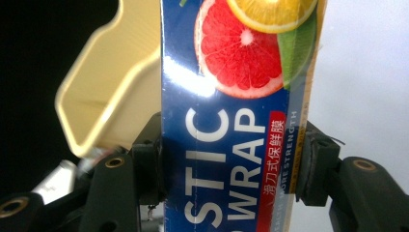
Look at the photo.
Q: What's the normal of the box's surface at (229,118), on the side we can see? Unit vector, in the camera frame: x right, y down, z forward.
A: x=-0.13, y=0.22, z=-0.97
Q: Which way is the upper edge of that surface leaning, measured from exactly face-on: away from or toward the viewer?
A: toward
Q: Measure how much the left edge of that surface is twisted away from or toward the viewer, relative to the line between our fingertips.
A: 8° away
